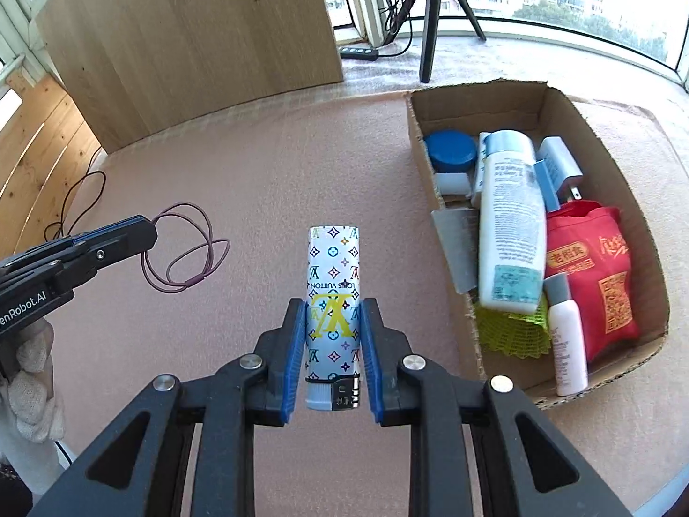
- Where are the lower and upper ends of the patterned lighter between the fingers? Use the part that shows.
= 337,410 and 330,225
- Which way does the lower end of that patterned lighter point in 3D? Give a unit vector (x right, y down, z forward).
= (0.05, 0.97, -0.22)
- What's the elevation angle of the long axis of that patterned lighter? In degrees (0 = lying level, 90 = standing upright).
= 11°
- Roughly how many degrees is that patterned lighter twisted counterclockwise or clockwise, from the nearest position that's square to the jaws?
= counterclockwise by 2°
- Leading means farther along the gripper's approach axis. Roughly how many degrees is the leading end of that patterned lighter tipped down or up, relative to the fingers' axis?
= up by 57°
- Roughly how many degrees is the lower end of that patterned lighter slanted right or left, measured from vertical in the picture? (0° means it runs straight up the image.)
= right by 2°
